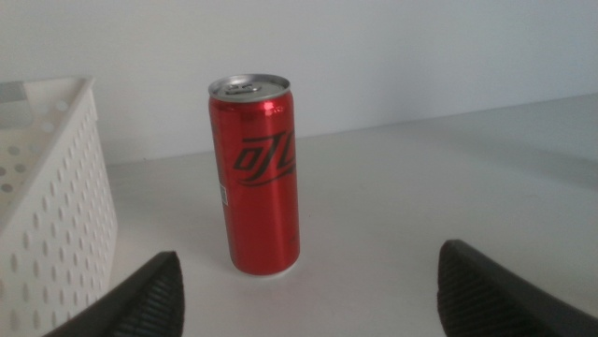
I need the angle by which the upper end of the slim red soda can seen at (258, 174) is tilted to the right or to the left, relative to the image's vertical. 4° left
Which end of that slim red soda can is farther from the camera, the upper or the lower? Lower
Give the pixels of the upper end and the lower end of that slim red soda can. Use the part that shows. (251, 74) and (265, 275)
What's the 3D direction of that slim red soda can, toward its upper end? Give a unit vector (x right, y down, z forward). (-0.01, -0.85, -0.53)
